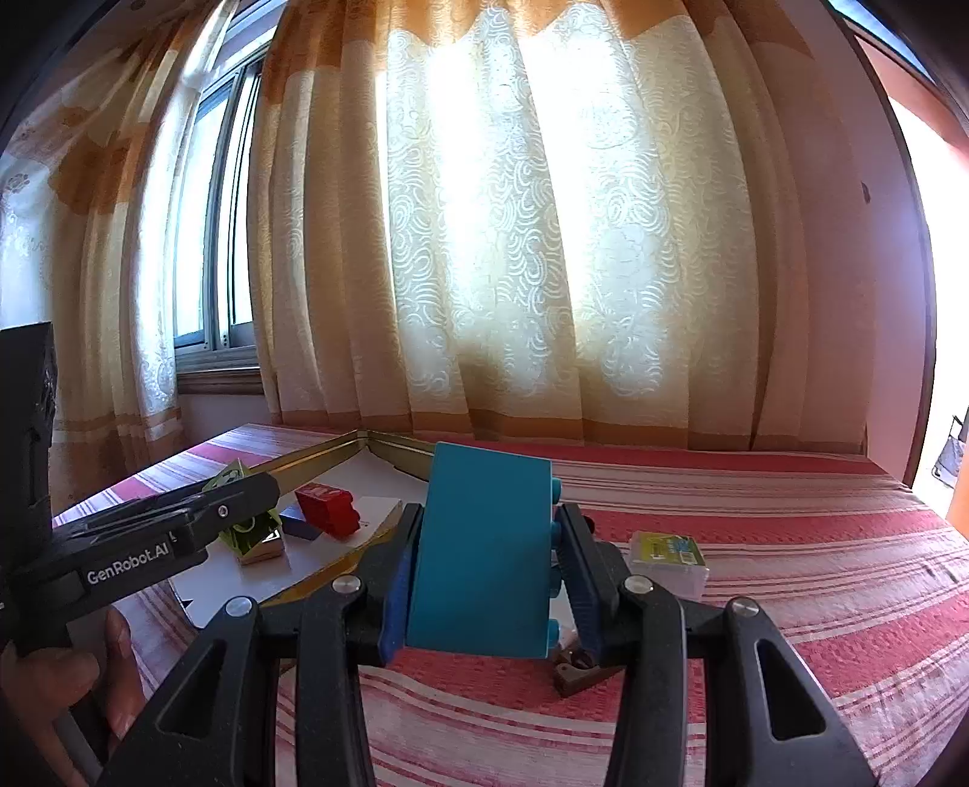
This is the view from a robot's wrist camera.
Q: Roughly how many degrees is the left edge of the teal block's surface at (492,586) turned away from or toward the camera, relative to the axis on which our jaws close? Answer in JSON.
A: {"direction": "toward", "degrees": 5}
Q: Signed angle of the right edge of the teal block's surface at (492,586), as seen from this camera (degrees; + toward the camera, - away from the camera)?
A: -5
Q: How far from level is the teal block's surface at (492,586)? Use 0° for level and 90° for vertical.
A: 39 degrees
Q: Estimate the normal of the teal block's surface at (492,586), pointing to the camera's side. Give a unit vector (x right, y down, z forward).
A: [0.07, -0.61, -0.79]
